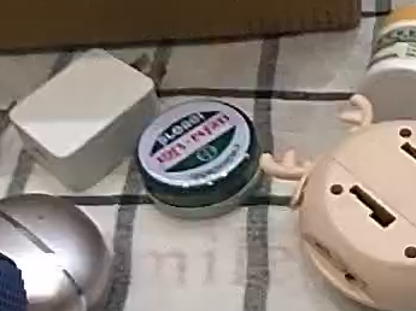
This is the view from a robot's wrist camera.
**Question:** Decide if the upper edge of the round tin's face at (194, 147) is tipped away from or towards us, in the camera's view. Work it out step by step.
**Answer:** Normal (right, down, forward): [-0.18, -0.64, -0.74]
Result: away from us

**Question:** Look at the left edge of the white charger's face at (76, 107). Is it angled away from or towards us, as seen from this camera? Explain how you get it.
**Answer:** Normal (right, down, forward): [-0.18, -0.64, -0.75]
Result: away from us

